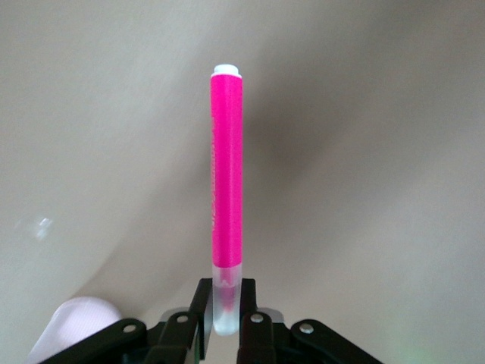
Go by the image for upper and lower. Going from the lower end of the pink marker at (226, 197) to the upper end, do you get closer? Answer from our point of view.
yes
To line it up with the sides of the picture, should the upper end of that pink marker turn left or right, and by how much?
0 degrees
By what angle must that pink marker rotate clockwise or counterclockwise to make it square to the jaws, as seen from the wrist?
turn it 2 degrees counterclockwise
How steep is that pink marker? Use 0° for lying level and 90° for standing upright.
5 degrees
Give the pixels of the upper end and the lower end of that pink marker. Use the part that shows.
(227, 64) and (226, 334)
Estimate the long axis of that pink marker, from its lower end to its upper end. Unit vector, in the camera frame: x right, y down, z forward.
(0.02, -0.96, -0.29)
